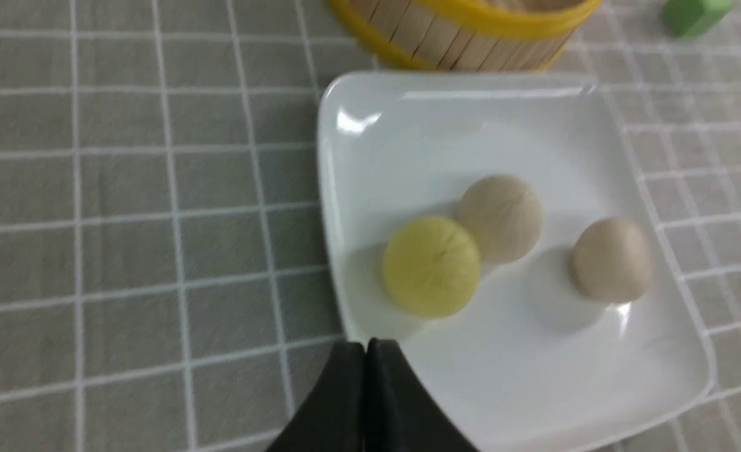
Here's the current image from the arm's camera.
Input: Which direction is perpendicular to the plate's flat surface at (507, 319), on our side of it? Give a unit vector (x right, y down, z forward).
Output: (0.34, -0.39, -0.86)
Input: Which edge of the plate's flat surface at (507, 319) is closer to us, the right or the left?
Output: the left edge
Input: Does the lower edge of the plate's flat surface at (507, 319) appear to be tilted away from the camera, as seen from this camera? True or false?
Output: false
